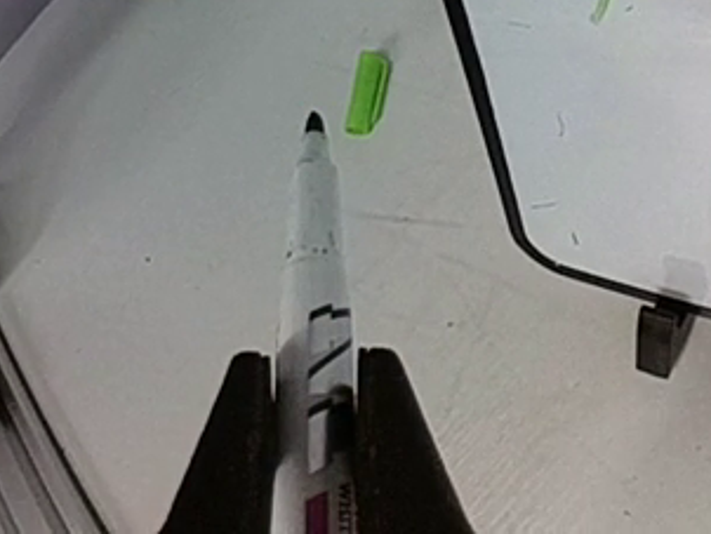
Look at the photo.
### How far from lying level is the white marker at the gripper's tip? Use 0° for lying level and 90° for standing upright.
22 degrees

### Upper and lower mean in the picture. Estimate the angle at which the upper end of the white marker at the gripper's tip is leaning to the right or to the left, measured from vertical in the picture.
0 degrees

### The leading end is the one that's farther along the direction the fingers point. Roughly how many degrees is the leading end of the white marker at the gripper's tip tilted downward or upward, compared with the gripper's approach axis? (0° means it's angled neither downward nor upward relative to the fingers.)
2 degrees down

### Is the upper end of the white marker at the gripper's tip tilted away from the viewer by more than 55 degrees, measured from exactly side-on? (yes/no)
no

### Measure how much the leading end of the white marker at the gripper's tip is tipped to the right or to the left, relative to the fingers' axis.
0 degrees

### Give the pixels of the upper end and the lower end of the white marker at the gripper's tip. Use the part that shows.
(318, 114) and (315, 533)

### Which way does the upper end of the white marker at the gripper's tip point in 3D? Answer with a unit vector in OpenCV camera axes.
(-0.03, -0.71, 0.70)

